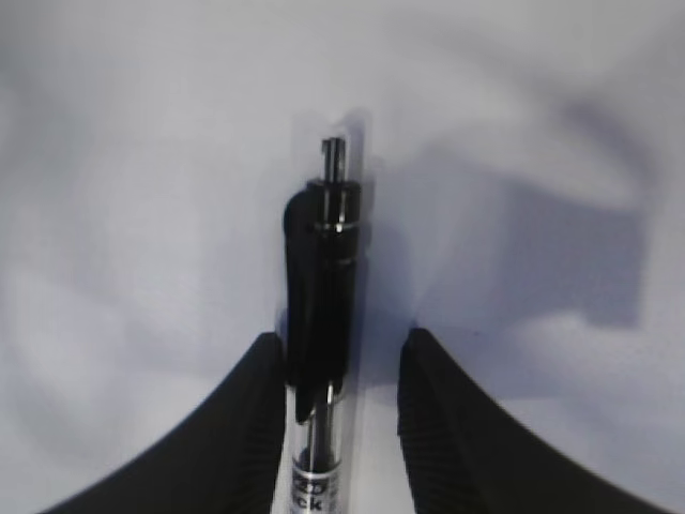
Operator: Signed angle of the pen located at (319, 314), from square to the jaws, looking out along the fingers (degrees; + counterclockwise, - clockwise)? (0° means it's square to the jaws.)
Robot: -2
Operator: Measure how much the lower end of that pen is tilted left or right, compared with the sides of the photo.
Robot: left by 2 degrees
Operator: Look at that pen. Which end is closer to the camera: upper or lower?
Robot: the upper end
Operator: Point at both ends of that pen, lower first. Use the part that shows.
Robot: (313, 513) and (324, 136)
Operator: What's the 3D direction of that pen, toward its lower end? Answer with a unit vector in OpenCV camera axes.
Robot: [-0.04, 0.95, 0.31]
